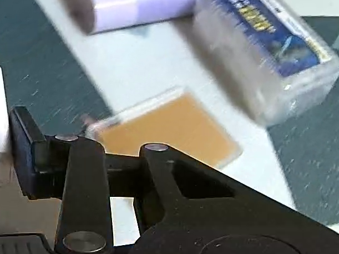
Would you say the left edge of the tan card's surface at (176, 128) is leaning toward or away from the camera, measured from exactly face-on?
toward the camera

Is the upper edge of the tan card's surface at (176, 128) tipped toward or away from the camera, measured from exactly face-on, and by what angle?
43° away from the camera

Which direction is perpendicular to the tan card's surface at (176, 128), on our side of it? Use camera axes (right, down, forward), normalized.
[0.24, -0.66, -0.71]

